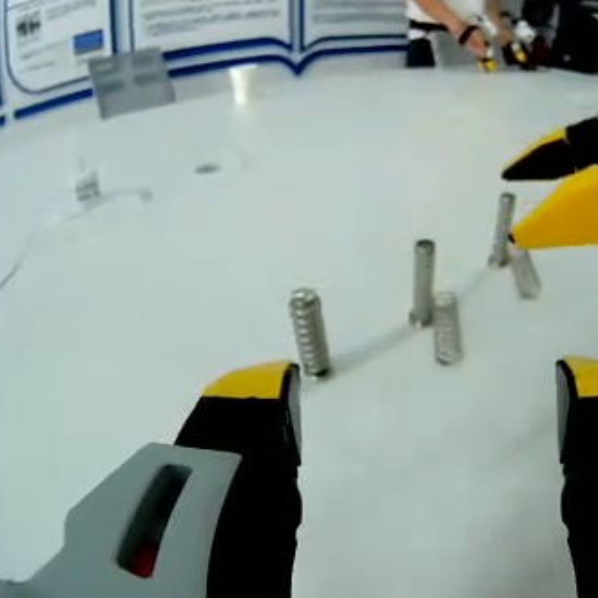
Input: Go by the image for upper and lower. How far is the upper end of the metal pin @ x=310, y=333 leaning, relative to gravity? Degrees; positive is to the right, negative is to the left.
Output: 0
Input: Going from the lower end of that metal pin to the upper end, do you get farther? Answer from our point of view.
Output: No
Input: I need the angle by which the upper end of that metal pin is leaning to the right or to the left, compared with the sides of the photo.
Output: To the left by 12°
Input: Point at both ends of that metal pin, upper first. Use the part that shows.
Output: x=301, y=288 and x=319, y=376
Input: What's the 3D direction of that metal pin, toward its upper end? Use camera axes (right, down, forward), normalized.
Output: (-0.13, -0.77, -0.63)
